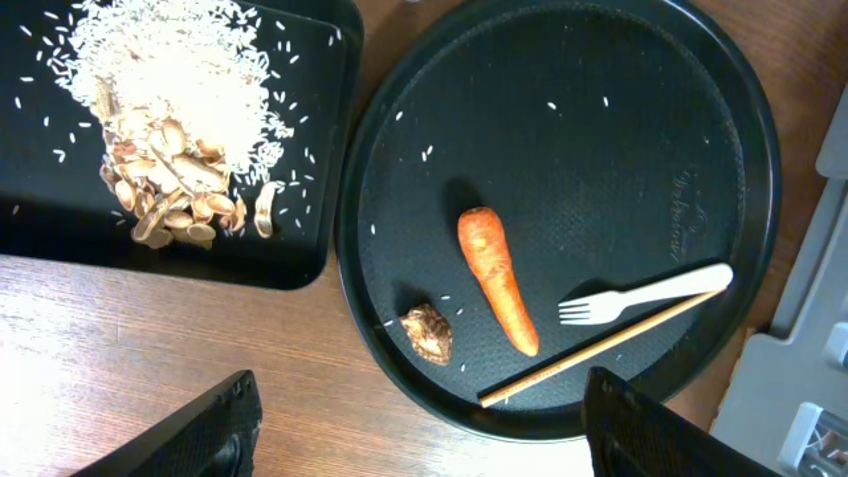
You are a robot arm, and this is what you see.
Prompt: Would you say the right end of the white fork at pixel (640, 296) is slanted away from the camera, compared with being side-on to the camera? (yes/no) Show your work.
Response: Ends: right (733, 272); left (559, 318)
Axis, left to right (right, down, forward): (0.97, -0.21, 0.15)
Result: Yes

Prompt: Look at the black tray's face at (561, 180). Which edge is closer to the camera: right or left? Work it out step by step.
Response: Normal (right, down, forward): (0.17, 0.18, -0.97)
Result: Left

